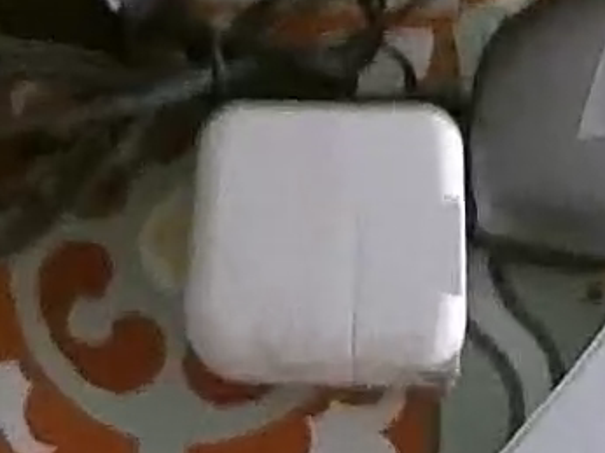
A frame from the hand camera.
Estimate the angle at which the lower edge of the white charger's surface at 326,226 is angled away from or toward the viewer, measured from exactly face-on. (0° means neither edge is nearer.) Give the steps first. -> Normal (right, down, forward): x=-0.07, y=-0.30, z=-0.95
Result: 18 deg toward the viewer
